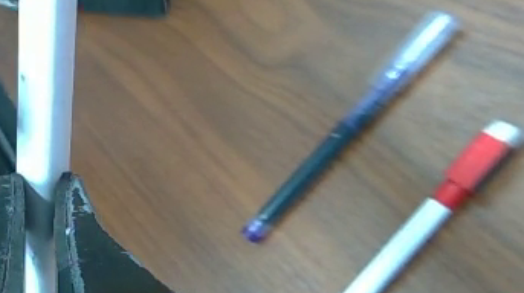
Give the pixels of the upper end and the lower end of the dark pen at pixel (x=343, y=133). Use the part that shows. (x=449, y=14) and (x=249, y=239)
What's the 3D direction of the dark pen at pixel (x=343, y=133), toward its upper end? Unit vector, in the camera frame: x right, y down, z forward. (0.63, -0.77, -0.10)
